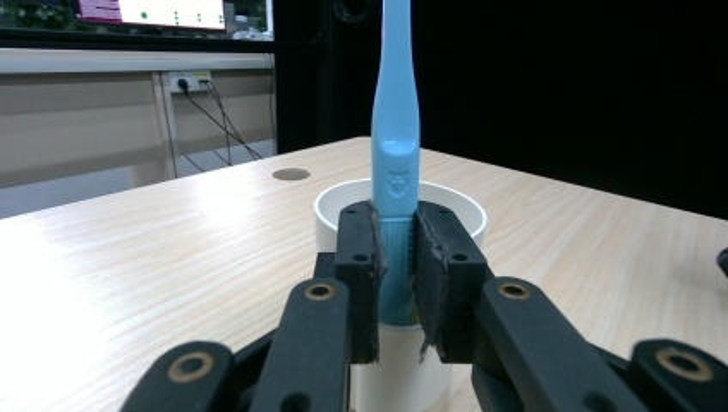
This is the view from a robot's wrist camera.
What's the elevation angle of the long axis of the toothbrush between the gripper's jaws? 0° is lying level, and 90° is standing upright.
70 deg

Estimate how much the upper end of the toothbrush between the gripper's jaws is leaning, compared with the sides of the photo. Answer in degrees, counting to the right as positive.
-1

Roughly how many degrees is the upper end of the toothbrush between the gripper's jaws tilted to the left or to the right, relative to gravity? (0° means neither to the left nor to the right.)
6 deg to the left

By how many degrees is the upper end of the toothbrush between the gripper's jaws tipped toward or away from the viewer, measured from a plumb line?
19 deg away from the viewer

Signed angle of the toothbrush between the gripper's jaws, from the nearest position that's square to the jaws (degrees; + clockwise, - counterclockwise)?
-1

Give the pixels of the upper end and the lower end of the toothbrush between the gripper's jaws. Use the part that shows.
(394,0) and (397,325)

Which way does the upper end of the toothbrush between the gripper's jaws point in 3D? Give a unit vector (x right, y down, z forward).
[-0.02, -1.00, -0.08]

